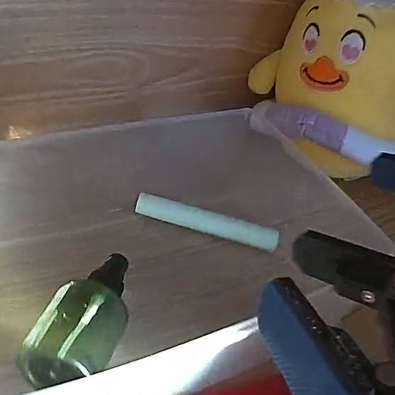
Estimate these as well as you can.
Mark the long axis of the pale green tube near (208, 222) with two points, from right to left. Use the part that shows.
(281, 243) and (135, 201)
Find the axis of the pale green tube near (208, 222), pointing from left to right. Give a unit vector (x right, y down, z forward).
[0.96, 0.27, 0.04]
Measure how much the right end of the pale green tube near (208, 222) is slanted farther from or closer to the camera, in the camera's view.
5 degrees farther.
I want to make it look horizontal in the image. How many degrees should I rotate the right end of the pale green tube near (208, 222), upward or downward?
Turn it 16 degrees up.
